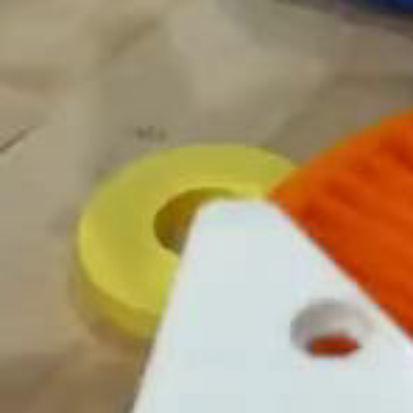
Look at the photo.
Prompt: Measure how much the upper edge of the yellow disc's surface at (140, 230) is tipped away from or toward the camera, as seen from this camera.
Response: Away by 46 deg.

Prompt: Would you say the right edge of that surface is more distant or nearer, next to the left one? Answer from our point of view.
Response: Nearer.

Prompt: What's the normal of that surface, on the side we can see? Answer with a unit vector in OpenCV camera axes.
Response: [-0.07, -0.73, -0.68]

